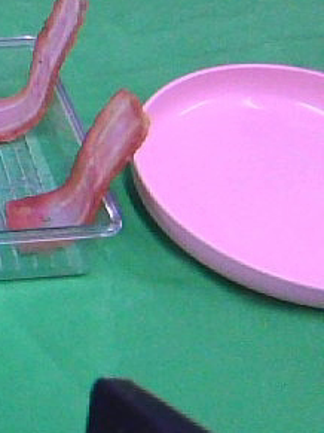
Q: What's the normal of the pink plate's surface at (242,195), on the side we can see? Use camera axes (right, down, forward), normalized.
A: [0.28, -0.67, -0.69]
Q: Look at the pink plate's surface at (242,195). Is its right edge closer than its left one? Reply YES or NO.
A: NO
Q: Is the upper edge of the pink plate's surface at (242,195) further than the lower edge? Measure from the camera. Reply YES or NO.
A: YES
